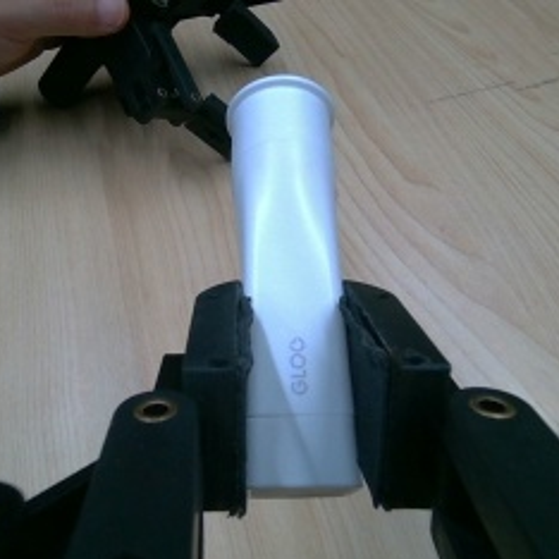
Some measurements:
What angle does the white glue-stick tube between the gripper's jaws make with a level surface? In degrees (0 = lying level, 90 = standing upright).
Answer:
20 degrees
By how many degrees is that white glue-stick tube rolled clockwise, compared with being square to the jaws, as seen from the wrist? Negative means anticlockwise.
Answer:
-2
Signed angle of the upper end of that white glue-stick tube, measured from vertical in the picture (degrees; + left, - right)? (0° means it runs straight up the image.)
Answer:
3
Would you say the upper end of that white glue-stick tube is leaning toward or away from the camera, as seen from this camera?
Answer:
away
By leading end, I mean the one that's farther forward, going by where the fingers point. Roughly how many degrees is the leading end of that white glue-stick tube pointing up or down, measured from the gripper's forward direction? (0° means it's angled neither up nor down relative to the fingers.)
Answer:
57 degrees up
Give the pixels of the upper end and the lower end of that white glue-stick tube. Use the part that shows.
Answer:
(285, 76) and (307, 495)
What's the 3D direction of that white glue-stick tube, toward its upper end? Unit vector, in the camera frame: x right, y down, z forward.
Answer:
x=-0.04, y=-0.96, z=0.27
